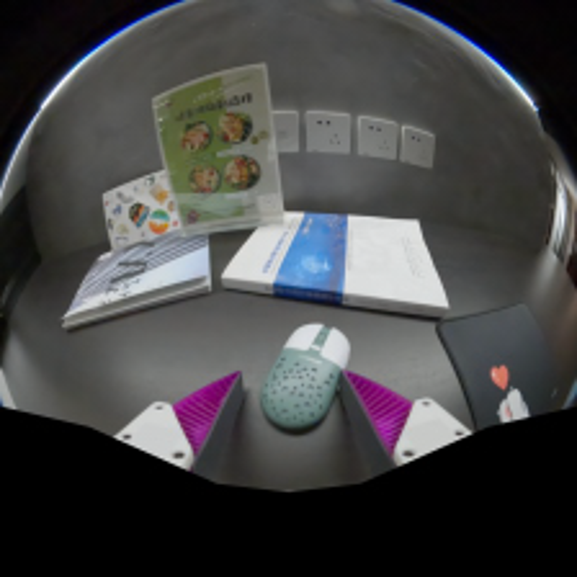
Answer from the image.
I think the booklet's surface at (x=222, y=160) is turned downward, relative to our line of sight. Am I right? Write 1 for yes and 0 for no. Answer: 1
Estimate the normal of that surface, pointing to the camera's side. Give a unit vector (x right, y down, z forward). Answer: (-0.02, 0.65, -0.76)
